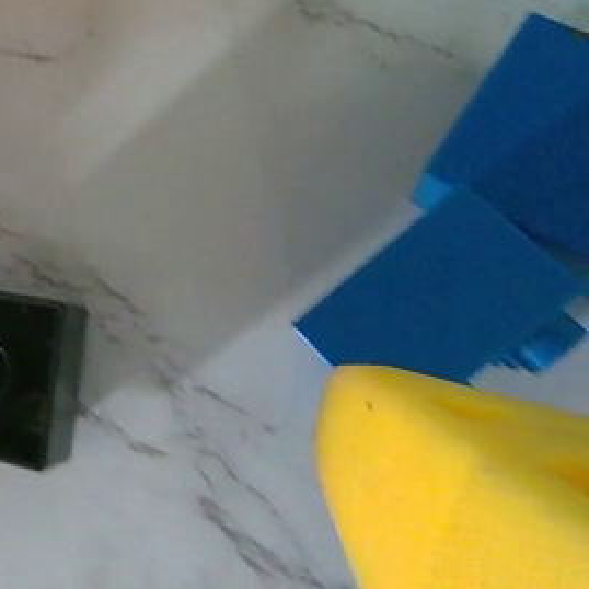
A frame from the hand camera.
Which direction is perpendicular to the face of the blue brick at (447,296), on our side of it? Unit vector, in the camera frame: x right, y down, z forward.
x=-0.02, y=-0.05, z=-1.00

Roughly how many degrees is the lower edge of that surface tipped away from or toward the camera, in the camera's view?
Toward the camera by 4 deg

